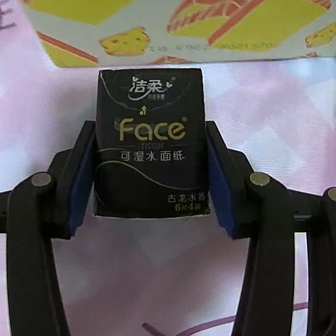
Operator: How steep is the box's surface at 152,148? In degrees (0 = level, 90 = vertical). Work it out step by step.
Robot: Normal (right, down, forward): [0.04, -0.02, -1.00]
Up: [0.05, -0.15, -0.99]
Result: 7 degrees
